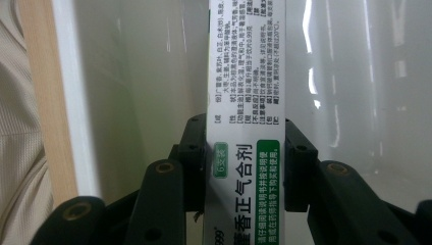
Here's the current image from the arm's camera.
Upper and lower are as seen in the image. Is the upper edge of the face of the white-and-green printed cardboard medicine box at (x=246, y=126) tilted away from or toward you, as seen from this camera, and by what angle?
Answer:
4 degrees away
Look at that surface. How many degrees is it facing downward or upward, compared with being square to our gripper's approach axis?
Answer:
22 degrees up
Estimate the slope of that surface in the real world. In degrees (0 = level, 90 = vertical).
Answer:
9 degrees
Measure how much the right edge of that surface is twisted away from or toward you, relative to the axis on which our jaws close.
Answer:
2 degrees toward
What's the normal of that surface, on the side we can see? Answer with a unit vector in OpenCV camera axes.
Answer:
[-0.02, -0.08, -1.00]
